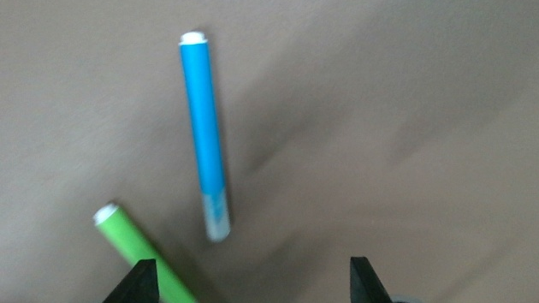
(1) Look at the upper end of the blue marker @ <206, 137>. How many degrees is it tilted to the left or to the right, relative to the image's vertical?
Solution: left by 7°
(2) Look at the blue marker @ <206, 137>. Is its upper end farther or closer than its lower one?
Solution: closer
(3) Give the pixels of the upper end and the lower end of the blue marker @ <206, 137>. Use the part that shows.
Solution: <193, 31> and <219, 241>
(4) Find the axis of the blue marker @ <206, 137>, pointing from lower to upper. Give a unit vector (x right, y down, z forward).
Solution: [-0.05, -0.93, -0.37]
